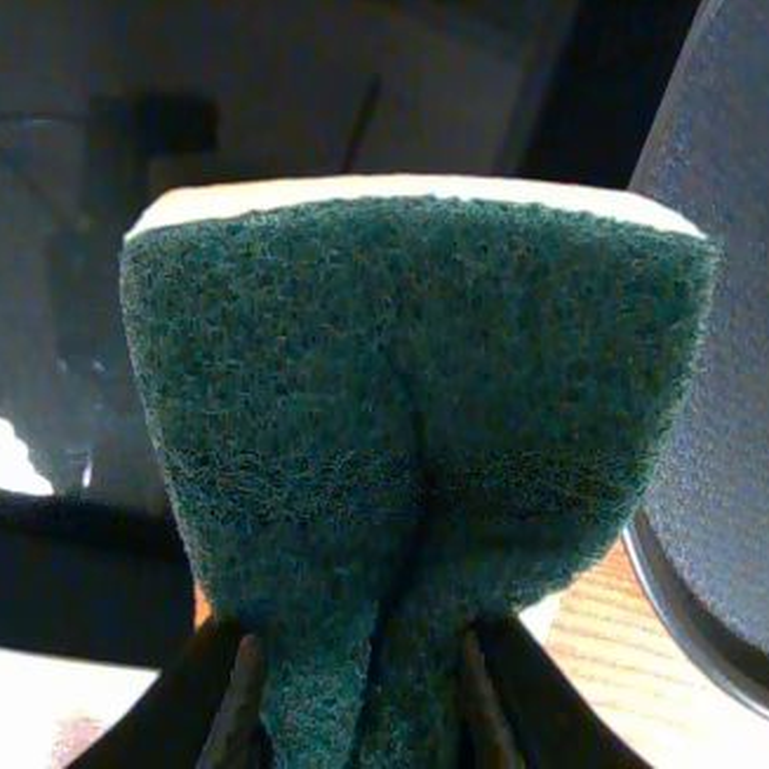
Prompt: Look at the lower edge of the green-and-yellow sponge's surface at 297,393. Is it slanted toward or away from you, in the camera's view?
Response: away

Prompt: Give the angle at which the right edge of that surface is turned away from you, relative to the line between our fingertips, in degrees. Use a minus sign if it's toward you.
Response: 3

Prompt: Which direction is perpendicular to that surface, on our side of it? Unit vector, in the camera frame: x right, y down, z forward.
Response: [0.09, 0.30, -0.95]

